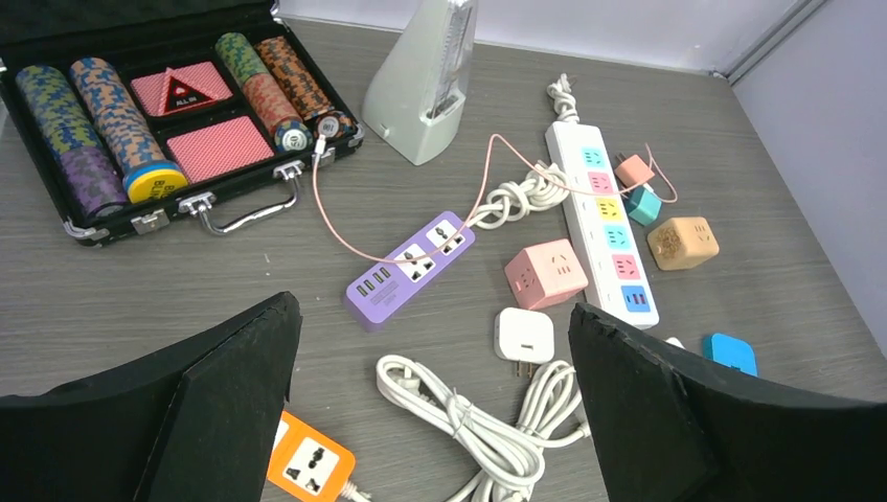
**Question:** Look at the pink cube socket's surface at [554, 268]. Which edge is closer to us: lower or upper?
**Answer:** lower

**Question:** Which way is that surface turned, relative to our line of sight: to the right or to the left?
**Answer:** right

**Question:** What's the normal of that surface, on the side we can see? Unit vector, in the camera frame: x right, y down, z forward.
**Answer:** [0.28, -0.44, -0.85]

